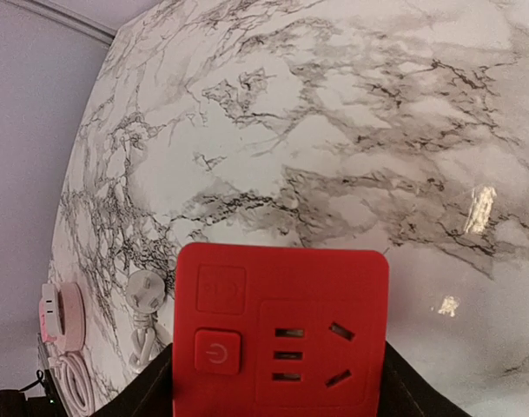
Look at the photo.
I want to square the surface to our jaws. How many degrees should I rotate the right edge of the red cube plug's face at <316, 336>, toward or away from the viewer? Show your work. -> Normal (right, down, forward): [-0.06, -0.20, -0.98]
Line between the fingertips: [1.00, -0.01, -0.01]
Result: Turn it 3° away from the viewer
